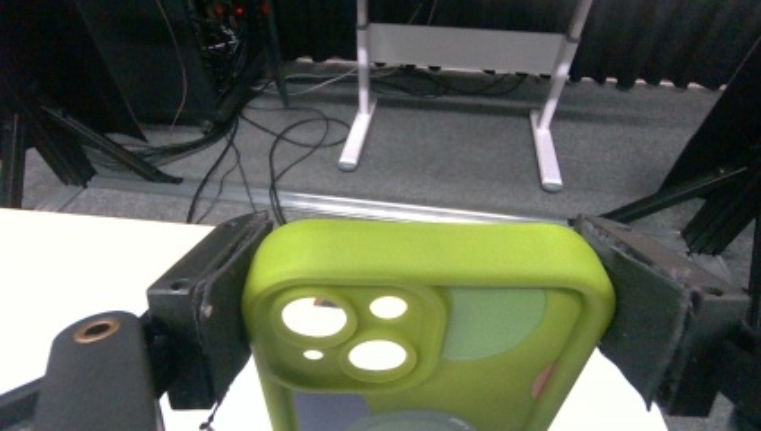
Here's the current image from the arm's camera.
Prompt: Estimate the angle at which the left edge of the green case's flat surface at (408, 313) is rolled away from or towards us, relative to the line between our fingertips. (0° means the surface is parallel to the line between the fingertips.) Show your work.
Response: Normal (right, down, forward): (0.03, 0.53, -0.85)
Line between the fingertips: (1.00, 0.01, 0.01)
Result: 1° towards us

